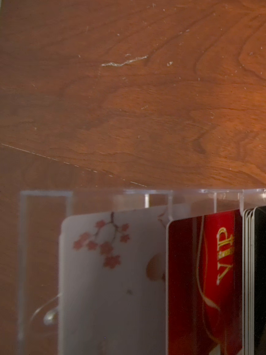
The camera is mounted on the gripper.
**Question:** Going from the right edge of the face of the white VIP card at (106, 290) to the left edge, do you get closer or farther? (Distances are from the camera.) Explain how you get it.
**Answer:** Normal (right, down, forward): [0.41, 0.03, -0.91]
Result: Closer

